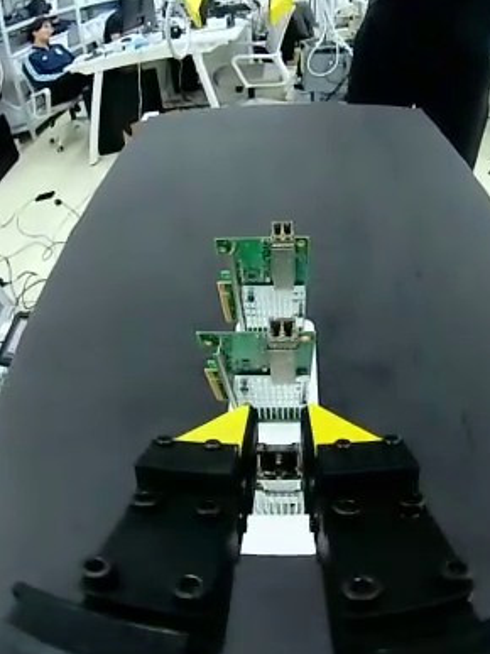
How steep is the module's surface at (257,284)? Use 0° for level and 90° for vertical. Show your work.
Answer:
Normal (right, down, forward): (-0.12, 0.78, -0.62)
Up: (-0.14, -0.56, -0.82)
Result: 85 degrees.
